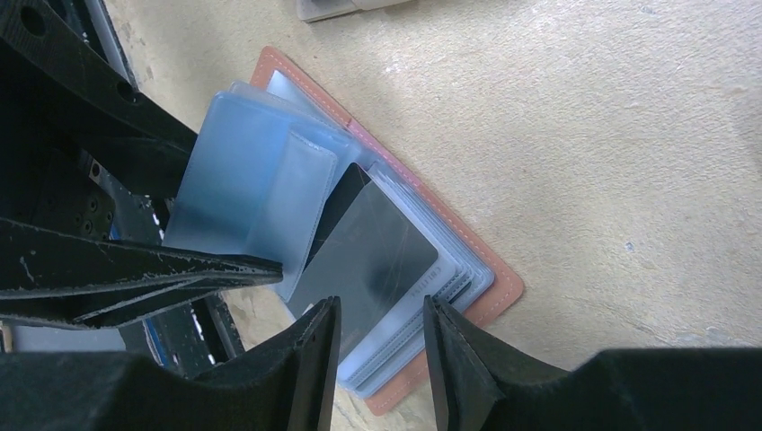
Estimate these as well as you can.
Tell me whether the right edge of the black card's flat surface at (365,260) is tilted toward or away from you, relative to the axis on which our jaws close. Toward
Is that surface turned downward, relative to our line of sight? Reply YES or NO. YES
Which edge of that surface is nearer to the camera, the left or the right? Right
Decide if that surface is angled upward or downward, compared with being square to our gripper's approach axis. Up
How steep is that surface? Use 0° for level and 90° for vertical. 1°
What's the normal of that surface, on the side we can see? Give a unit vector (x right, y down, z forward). x=-0.52, y=0.17, z=-0.84
